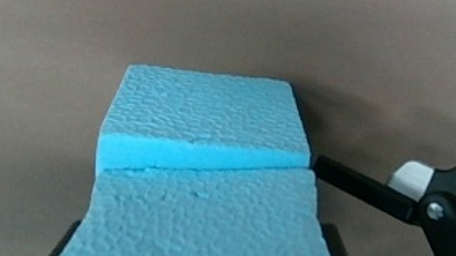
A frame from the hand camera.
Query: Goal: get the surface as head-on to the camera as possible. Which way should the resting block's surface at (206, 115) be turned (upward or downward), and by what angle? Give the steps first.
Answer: Normal (right, down, forward): [0.12, -0.91, -0.40]
Result: Turn it down by 67 degrees
